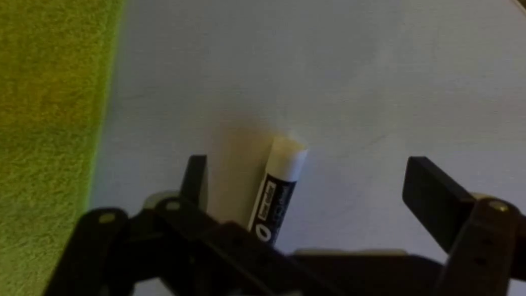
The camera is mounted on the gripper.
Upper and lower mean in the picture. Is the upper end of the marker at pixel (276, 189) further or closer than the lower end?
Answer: closer
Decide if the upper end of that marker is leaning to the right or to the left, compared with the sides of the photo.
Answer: right
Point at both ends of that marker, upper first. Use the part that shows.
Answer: (291, 139) and (261, 241)
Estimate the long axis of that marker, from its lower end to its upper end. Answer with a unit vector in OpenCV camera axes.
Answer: (0.27, -0.93, -0.24)
